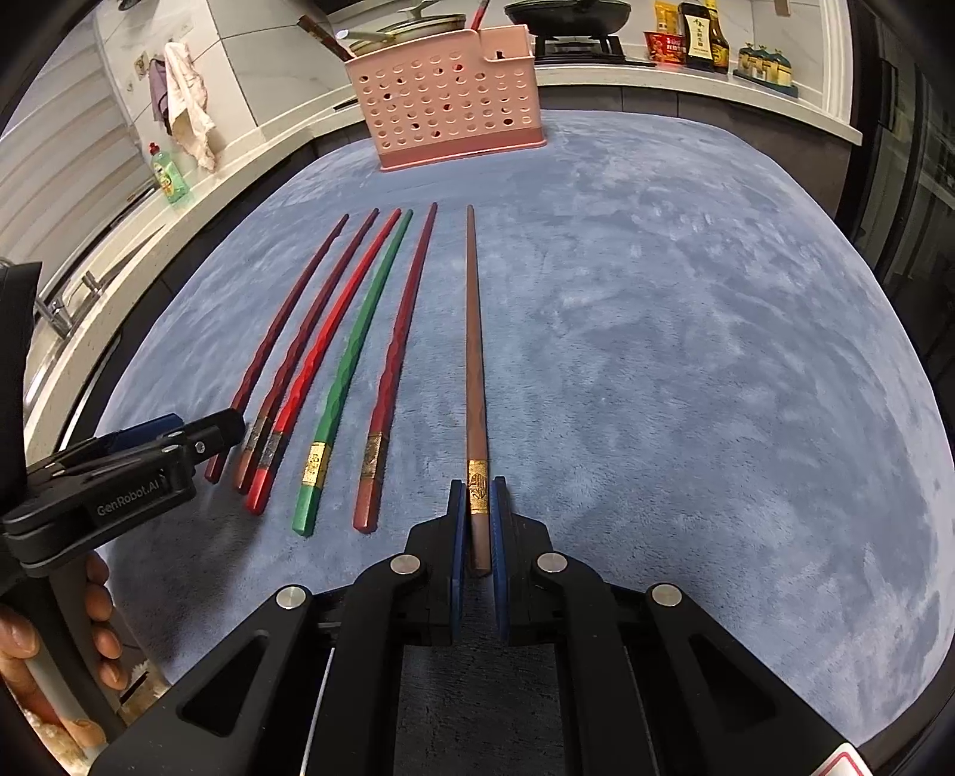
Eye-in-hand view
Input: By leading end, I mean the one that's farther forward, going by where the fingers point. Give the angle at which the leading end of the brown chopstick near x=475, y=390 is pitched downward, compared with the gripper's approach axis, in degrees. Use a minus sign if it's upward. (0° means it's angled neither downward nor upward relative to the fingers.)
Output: -40
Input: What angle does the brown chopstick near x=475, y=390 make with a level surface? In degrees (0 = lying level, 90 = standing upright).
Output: 1 degree.
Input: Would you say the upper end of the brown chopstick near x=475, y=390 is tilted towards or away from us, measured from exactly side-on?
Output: Away.
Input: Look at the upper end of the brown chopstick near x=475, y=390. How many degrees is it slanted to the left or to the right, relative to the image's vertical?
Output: 2 degrees left.
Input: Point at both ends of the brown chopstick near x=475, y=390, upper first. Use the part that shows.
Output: x=470, y=206 and x=481, y=575
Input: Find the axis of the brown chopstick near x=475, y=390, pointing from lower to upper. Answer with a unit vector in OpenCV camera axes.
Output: [-0.03, -0.79, 0.61]
